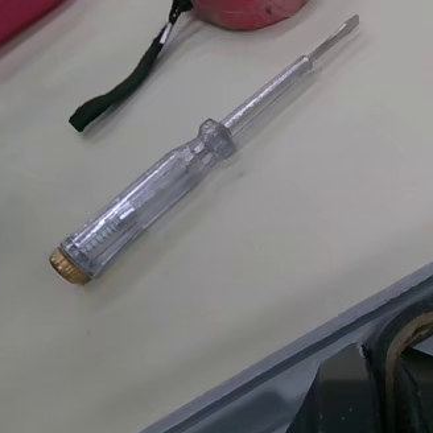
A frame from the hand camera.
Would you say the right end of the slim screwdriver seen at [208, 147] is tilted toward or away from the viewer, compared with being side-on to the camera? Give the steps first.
Ends: right [360, 19]; left [60, 274]
Axis, left to right (right, down, forward): x=0.74, y=-0.66, z=0.14
Result: away
